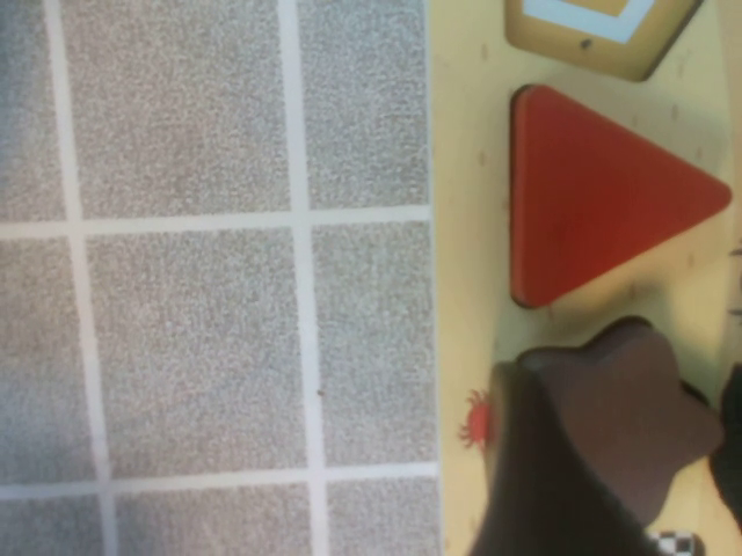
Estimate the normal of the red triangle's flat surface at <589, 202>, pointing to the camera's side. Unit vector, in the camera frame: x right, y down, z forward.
(0.03, 0.14, -0.99)
